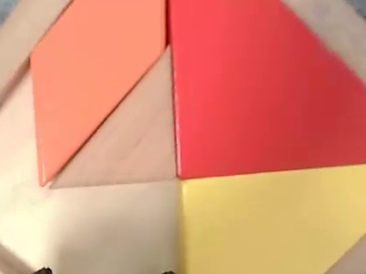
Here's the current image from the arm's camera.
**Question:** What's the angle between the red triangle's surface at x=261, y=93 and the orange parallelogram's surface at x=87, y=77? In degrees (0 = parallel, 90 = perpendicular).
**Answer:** 1°

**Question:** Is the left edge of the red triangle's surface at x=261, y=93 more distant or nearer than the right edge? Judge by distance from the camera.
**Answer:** Nearer

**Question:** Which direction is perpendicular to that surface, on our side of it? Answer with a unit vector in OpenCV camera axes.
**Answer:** (0.21, -0.01, -0.98)

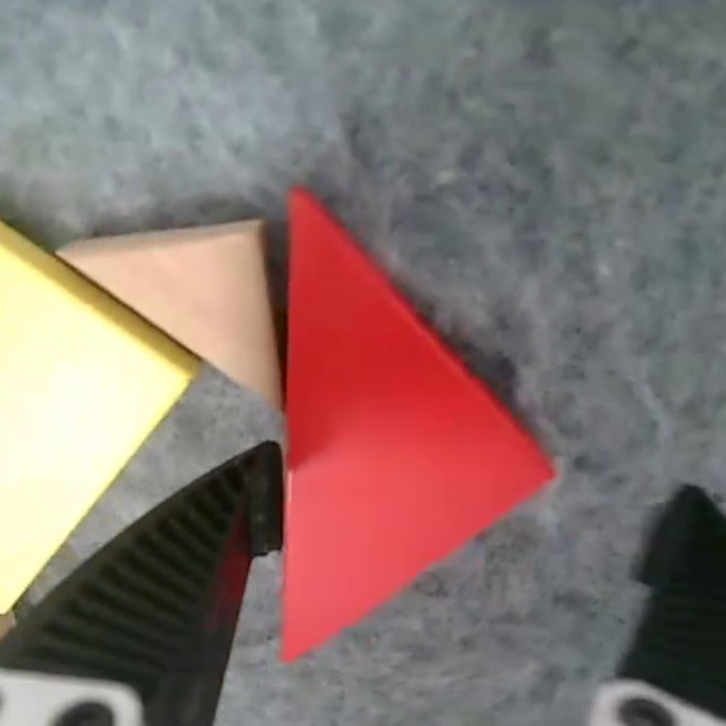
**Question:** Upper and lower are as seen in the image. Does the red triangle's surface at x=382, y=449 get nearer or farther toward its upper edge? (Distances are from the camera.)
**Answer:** Nearer

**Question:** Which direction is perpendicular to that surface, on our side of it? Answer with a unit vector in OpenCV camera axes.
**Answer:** (0.01, 0.34, -0.94)

